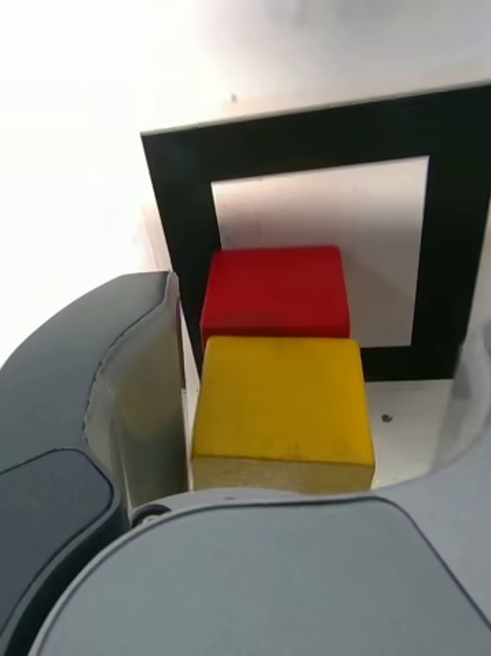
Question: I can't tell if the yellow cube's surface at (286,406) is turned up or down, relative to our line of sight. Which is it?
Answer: Up

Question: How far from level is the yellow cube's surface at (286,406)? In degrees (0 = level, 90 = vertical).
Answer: 85°

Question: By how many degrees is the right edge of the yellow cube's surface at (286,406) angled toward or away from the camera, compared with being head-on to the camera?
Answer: 0°

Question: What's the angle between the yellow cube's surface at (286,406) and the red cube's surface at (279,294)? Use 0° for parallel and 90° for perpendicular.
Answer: 5°

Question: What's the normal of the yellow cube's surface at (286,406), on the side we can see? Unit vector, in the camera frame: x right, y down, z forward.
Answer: x=-0.06, y=-0.70, z=-0.71

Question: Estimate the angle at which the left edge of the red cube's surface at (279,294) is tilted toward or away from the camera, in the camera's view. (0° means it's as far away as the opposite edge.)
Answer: Away by 2°

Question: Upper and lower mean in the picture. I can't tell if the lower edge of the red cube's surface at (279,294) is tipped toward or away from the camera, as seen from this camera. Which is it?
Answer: Toward

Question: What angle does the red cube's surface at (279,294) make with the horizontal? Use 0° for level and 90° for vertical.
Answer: 89°

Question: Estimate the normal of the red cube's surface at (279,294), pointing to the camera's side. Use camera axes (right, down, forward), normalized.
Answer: x=-0.06, y=-0.76, z=-0.65

